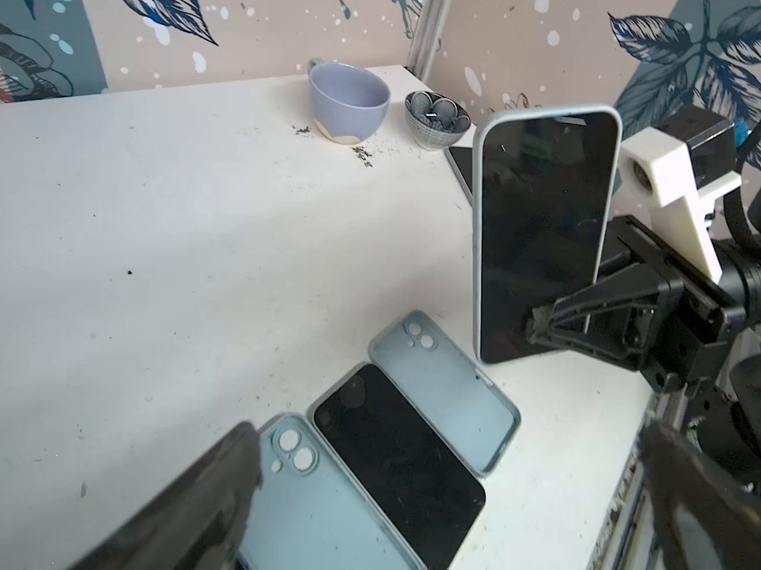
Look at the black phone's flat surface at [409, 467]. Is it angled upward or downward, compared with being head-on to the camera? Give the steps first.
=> Normal (right, down, forward): (0.22, -0.56, -0.80)
Result: up
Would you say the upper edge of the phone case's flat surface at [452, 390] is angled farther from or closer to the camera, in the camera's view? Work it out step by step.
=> Normal (right, down, forward): (0.21, -0.59, -0.78)
Result: farther
